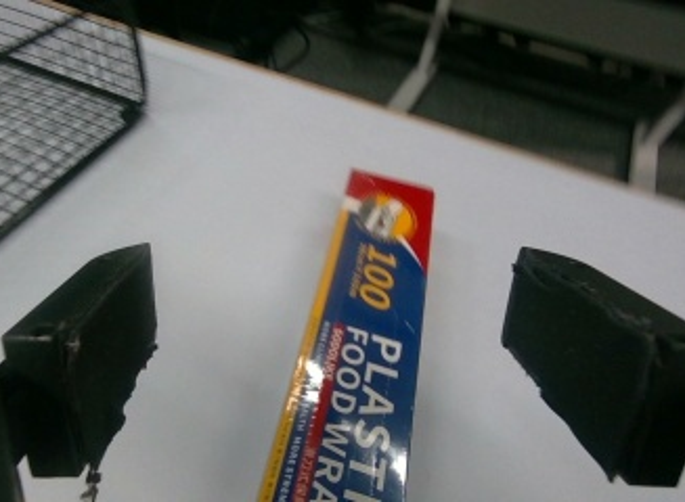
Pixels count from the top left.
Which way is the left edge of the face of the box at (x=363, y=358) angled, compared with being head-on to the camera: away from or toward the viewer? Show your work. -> Normal (right, down, forward): x=0.17, y=-0.63, z=-0.75
Result: Toward.
